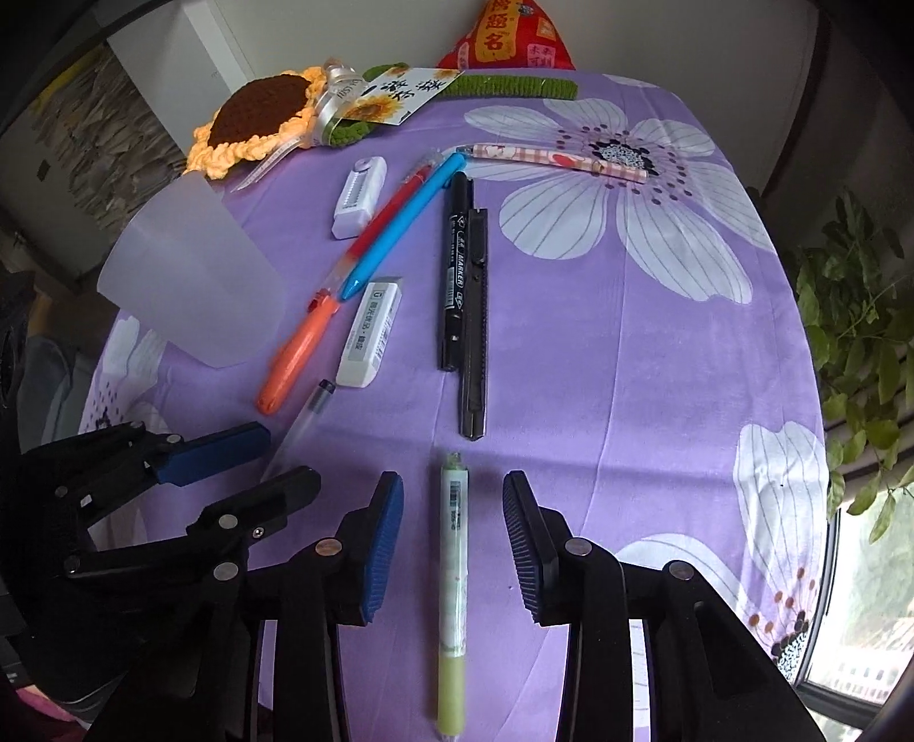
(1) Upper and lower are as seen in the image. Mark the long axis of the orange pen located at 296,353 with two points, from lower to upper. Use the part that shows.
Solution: 262,412 and 333,296
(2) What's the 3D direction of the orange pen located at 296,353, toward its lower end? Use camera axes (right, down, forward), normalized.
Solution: [-0.44, 0.84, -0.30]
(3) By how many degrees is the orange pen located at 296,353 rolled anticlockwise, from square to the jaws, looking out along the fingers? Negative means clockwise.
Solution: -30
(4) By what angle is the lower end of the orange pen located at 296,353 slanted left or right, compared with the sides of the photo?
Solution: Left by 32°.
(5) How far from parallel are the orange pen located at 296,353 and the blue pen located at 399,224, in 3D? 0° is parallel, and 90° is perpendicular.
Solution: 1°.
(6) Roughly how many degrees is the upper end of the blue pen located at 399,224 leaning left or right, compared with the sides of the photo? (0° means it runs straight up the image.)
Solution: Right by 39°.
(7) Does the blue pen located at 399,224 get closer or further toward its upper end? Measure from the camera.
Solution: Further.
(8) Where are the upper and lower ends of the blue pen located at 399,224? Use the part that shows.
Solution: 461,153 and 342,301
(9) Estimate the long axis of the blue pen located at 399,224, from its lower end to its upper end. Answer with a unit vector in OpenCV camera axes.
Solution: [0.46, -0.84, 0.28]
